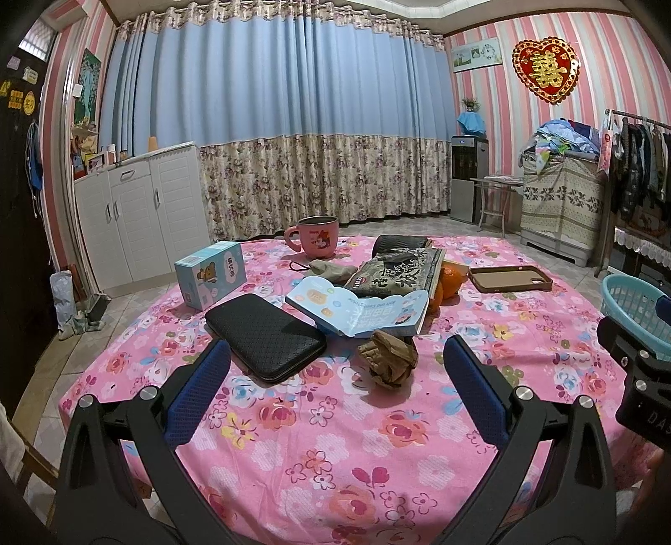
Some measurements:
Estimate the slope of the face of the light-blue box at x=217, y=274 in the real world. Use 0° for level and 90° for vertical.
90 degrees.
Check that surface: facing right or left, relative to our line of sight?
Right.
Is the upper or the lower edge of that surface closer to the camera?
Upper.
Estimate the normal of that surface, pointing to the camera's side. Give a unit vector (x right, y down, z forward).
[0.93, 0.10, -0.36]
